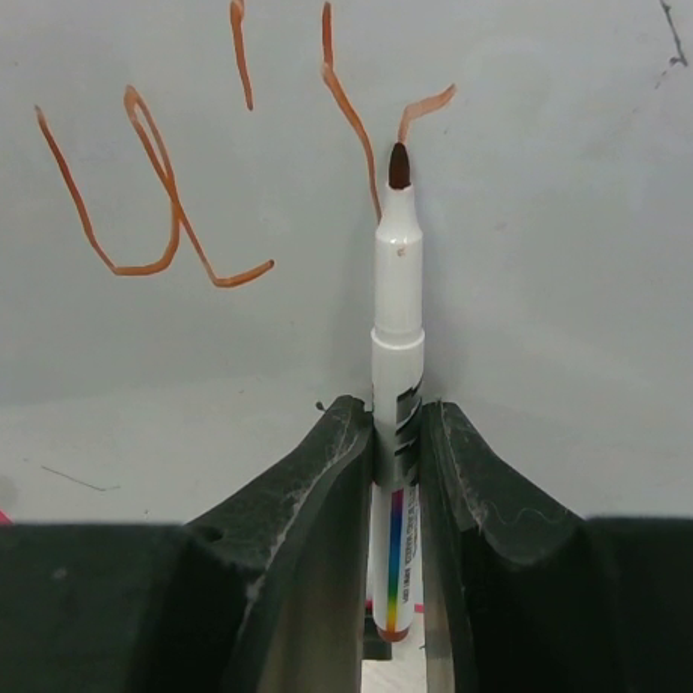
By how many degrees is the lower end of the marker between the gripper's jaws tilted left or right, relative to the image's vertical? Left by 1°
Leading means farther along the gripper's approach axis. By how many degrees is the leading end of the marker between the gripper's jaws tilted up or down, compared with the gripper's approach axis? Up by 72°
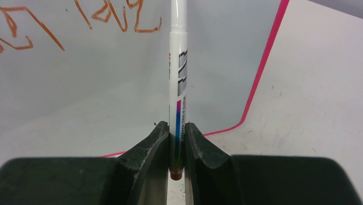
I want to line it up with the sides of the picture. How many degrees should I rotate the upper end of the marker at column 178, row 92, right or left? Turn it left by 1°
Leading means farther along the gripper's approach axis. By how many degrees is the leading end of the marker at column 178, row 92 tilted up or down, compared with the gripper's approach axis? Up by 51°
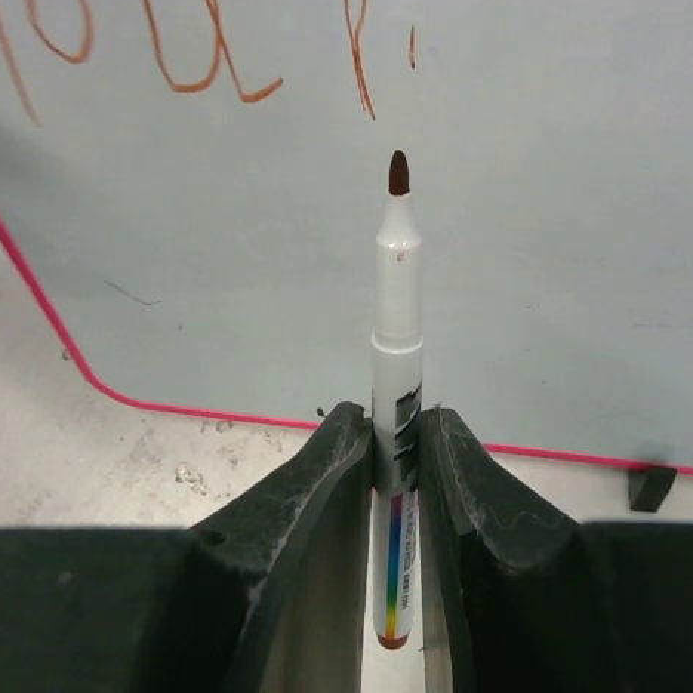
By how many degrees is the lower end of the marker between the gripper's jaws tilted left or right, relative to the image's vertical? Left by 1°
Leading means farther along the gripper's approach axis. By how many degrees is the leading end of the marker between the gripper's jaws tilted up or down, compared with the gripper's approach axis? Up by 65°
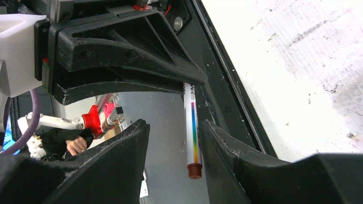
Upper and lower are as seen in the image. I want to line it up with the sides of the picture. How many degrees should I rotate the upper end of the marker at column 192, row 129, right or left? Turn it right by 4°
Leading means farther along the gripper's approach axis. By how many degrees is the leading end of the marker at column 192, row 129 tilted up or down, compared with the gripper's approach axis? 0°
